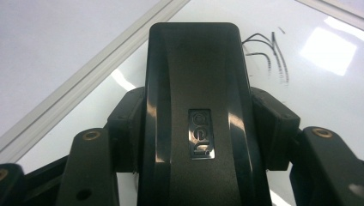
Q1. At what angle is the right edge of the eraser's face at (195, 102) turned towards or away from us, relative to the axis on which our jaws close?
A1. 1 degree towards

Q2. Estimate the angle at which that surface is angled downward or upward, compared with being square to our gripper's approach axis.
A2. 36 degrees up

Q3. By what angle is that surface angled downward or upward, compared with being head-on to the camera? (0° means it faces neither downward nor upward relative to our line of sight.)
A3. 18 degrees up

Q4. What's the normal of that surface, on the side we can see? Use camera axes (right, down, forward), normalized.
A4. x=0.00, y=-0.31, z=-0.95

